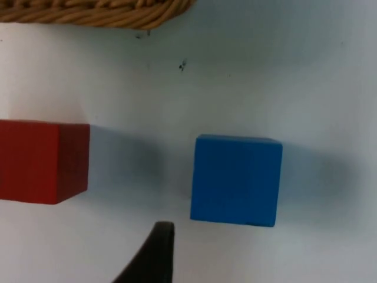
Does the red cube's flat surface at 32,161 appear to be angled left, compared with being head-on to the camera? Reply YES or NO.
YES

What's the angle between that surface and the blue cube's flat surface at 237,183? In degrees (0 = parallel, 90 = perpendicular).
0°

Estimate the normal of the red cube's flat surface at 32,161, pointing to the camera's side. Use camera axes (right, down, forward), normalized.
(-0.10, 0.02, -0.99)

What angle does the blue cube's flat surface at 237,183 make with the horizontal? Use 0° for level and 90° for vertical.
1°

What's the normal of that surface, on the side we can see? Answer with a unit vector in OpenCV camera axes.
(-0.10, 0.02, -0.99)

